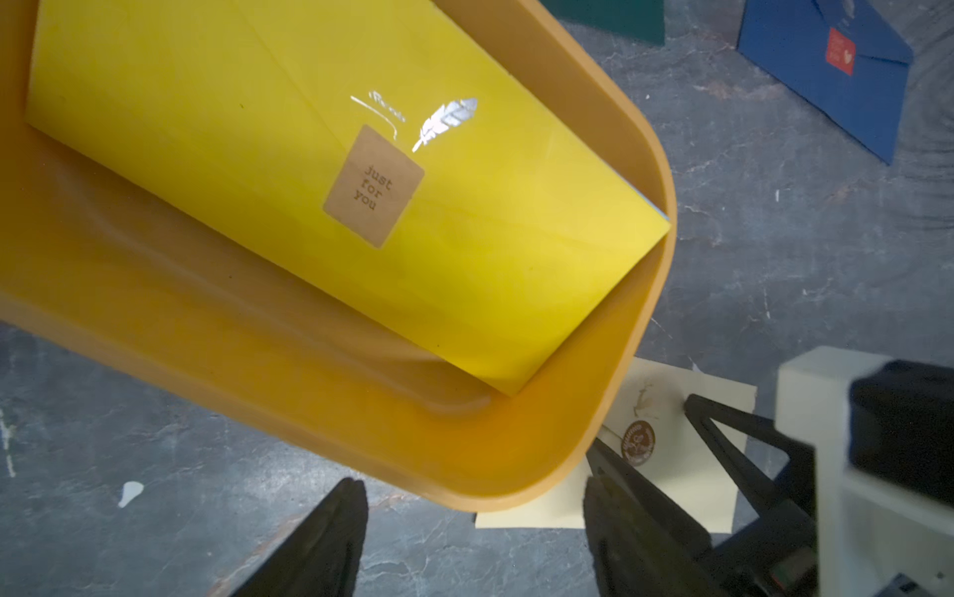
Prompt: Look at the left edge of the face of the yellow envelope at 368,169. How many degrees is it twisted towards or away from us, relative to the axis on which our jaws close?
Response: 6 deg towards us.

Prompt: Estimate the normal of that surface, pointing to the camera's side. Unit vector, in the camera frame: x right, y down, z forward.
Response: [0.12, 0.36, -0.92]

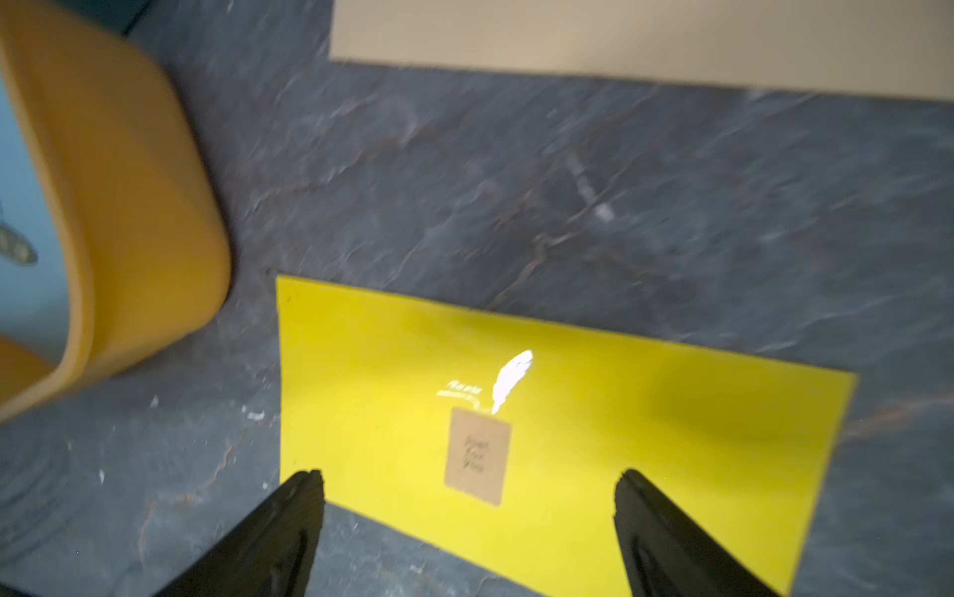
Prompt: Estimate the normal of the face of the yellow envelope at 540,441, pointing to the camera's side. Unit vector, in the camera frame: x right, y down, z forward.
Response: [-0.33, 0.16, -0.93]

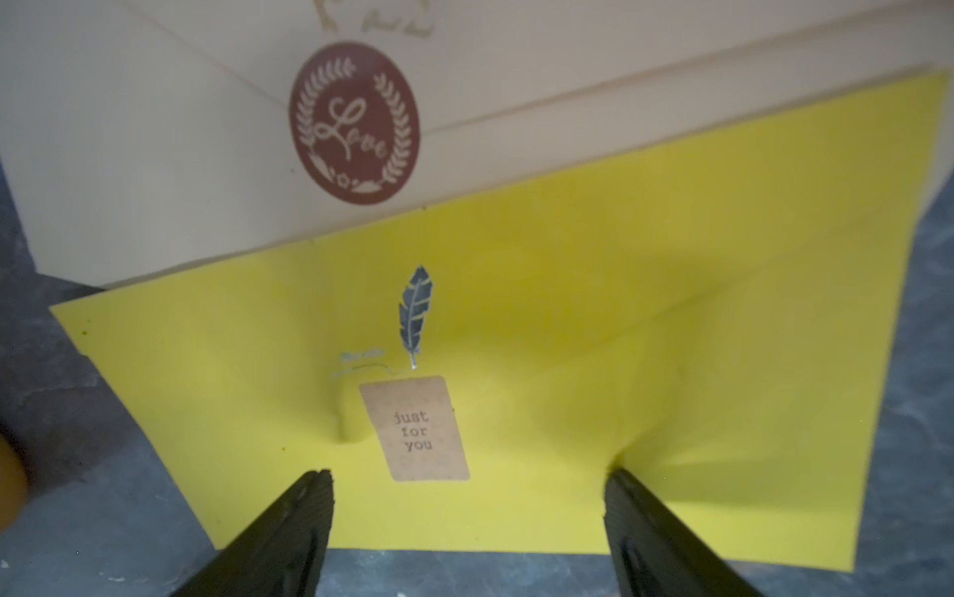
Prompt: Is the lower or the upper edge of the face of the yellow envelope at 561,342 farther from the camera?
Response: The lower edge.

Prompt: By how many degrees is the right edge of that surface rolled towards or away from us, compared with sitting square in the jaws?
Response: 10 deg towards us.

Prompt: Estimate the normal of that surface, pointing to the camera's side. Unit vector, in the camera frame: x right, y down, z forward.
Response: [-0.16, 0.36, -0.92]

